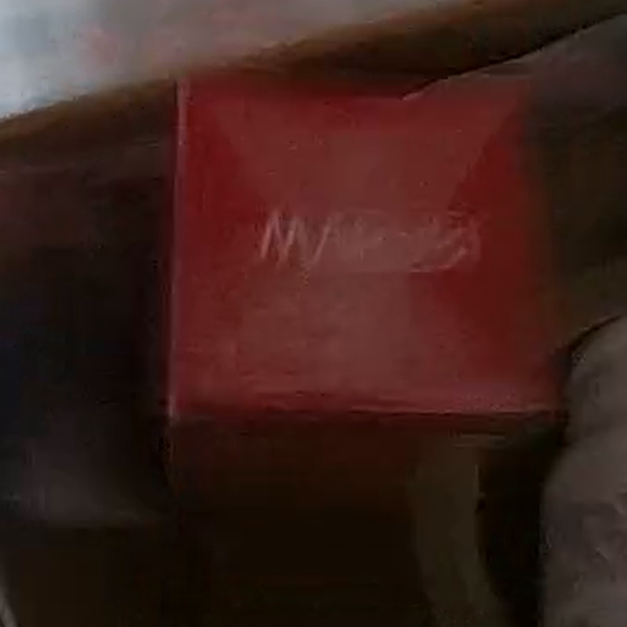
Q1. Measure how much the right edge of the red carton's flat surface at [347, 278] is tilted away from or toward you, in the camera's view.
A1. 6° away from me.

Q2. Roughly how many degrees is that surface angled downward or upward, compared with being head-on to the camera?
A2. 7° upward.

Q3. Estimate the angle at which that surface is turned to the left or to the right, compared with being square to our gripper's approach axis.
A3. 9° to the right.

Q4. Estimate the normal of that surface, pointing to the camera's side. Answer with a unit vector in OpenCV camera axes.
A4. x=0.08, y=-0.09, z=-0.99

